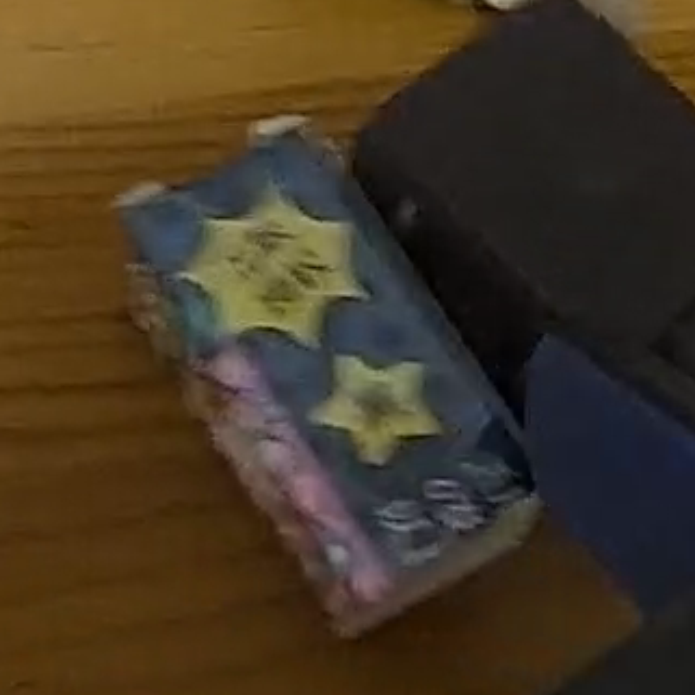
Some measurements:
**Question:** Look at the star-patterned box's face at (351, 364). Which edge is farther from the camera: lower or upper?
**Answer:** Upper

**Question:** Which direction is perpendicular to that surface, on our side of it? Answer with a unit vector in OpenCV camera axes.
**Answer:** (0.05, -0.35, -0.93)

